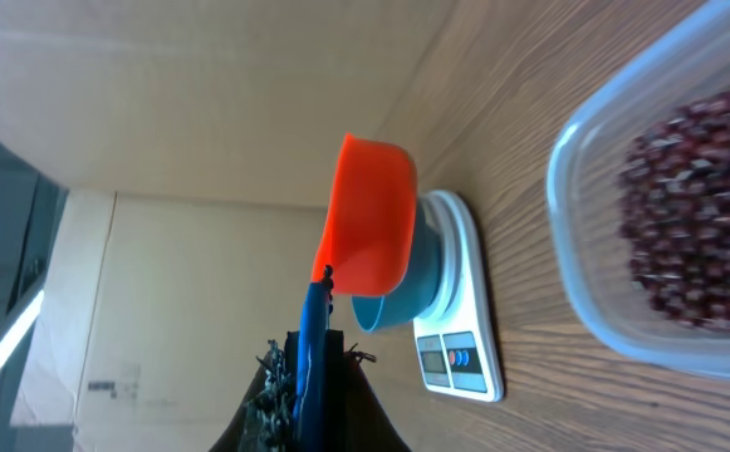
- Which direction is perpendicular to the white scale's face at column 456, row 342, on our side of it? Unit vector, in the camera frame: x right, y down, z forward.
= (-0.95, 0.06, -0.29)
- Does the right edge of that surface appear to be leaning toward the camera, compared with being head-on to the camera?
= yes
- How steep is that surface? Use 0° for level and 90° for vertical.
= 6 degrees
